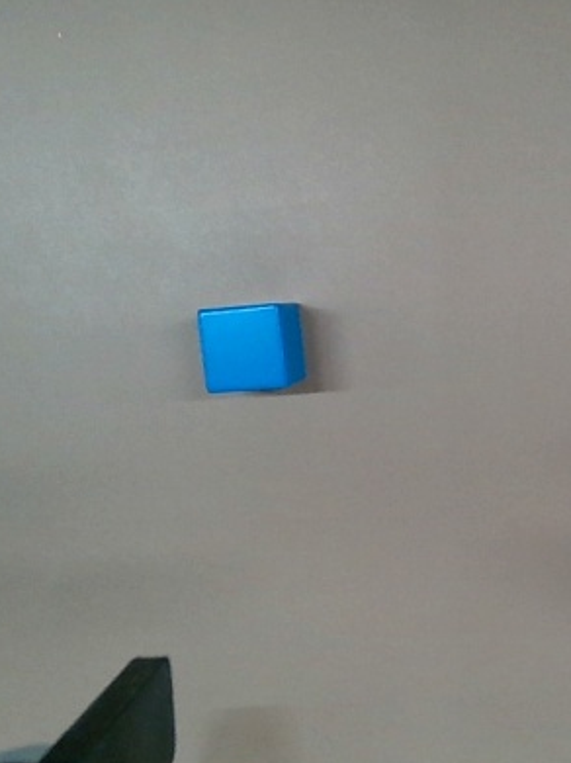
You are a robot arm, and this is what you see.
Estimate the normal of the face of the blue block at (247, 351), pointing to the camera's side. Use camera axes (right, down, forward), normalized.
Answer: x=-0.24, y=0.09, z=-0.97
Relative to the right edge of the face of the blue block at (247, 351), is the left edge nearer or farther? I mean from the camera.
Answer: farther
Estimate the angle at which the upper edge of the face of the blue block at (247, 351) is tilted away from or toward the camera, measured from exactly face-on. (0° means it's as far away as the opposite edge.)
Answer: toward the camera by 3°
